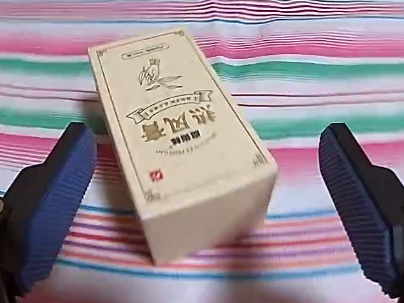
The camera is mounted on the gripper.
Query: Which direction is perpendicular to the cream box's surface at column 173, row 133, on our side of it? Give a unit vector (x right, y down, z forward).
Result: (-0.02, -0.59, -0.81)
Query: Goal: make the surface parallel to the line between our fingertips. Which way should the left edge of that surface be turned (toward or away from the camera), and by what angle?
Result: Turn it 1 degree toward the camera
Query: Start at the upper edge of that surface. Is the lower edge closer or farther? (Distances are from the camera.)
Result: Closer
